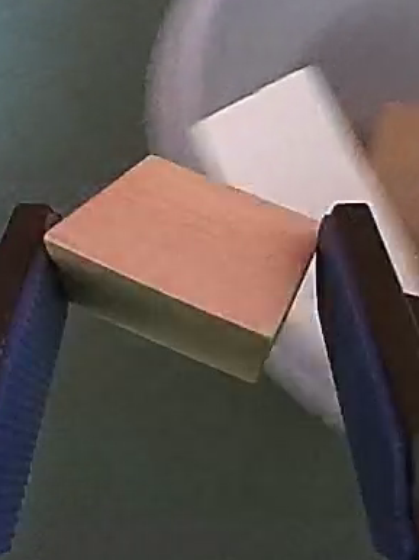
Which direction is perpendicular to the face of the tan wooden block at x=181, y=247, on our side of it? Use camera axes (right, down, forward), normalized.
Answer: (0.13, -0.74, -0.66)
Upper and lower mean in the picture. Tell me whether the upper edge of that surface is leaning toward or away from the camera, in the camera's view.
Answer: Away
